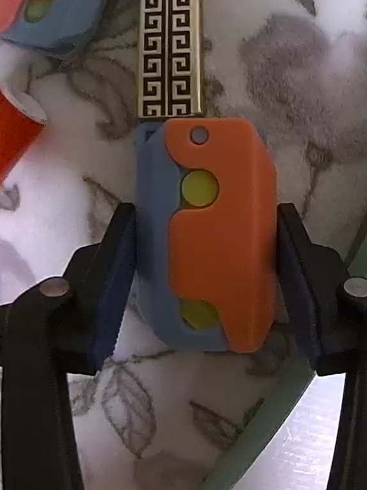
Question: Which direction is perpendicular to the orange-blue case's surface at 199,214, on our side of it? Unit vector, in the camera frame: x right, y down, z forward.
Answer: x=-0.18, y=0.12, z=-0.98

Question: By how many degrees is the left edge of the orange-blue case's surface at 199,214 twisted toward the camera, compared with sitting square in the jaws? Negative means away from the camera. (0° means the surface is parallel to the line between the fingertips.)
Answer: -8

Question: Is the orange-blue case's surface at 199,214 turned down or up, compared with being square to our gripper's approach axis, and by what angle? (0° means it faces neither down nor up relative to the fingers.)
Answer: 27 degrees up

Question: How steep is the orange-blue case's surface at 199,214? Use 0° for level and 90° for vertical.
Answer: 5 degrees

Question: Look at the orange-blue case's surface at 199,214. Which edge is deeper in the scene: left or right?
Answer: the left edge

